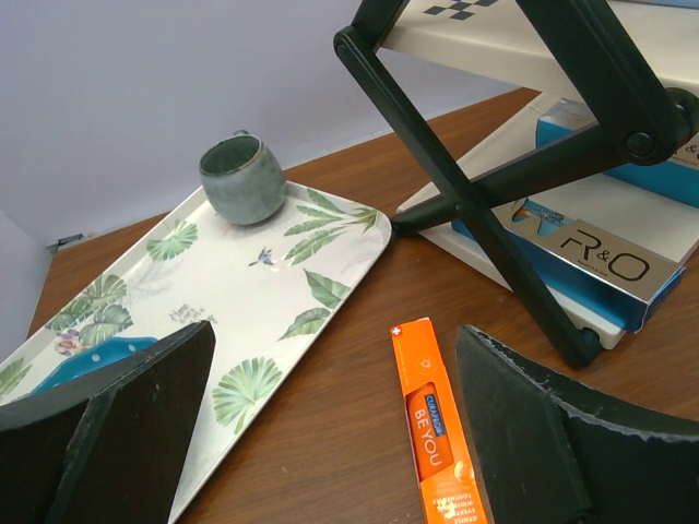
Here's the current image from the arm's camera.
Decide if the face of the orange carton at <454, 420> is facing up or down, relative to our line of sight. up
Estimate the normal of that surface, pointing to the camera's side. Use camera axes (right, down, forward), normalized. (-0.23, -0.61, -0.76)
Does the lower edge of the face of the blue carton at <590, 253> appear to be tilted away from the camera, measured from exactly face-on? no
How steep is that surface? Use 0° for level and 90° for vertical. 2 deg
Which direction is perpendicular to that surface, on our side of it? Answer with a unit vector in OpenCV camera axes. (-0.23, -0.65, -0.72)
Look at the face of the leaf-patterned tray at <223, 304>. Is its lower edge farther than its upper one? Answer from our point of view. no
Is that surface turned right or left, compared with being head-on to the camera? left
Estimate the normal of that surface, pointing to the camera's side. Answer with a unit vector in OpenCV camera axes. (-0.23, -0.64, -0.74)
